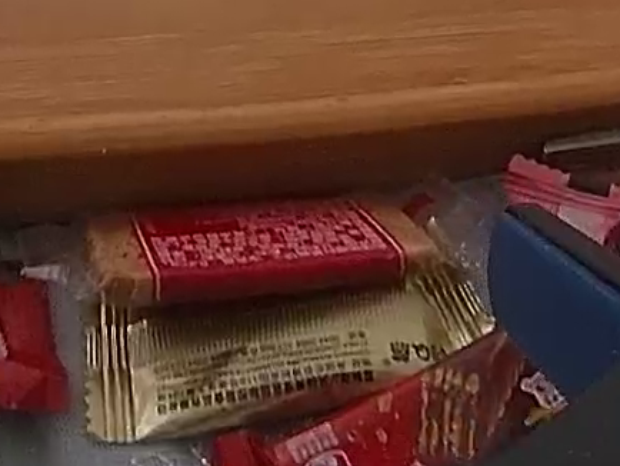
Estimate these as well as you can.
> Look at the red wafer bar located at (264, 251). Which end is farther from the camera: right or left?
right
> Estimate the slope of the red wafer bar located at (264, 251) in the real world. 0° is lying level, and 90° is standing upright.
1 degree
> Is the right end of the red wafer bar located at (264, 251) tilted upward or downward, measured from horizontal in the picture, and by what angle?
up by 4 degrees
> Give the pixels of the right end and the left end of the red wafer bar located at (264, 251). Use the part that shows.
(441, 236) and (88, 261)
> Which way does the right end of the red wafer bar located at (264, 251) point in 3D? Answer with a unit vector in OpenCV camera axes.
[0.97, -0.07, 0.25]
